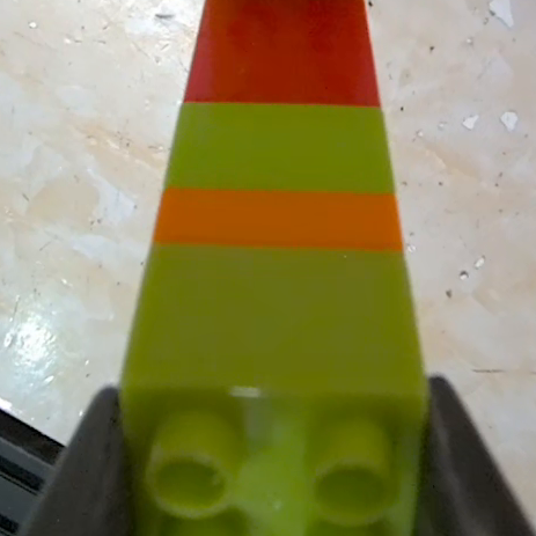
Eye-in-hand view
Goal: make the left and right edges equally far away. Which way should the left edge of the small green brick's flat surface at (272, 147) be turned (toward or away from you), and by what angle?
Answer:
0 degrees
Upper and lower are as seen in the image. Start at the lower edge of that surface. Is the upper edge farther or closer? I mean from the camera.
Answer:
farther
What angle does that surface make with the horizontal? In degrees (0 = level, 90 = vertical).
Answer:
88 degrees
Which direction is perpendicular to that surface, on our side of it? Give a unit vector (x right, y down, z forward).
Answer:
(-0.01, -0.70, -0.72)
